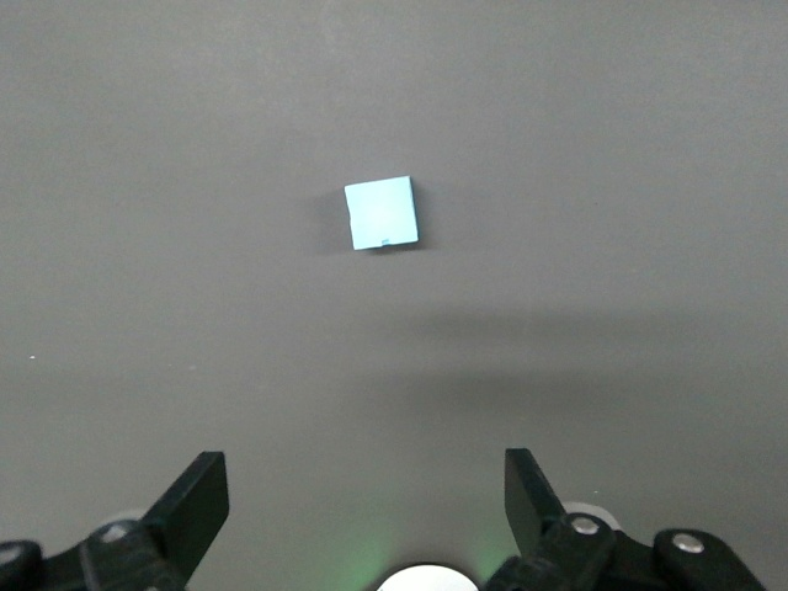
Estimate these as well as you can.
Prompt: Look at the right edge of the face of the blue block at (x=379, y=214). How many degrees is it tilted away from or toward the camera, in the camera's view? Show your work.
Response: Normal (right, down, forward): x=-0.09, y=0.29, z=-0.95
Result: 7 degrees toward

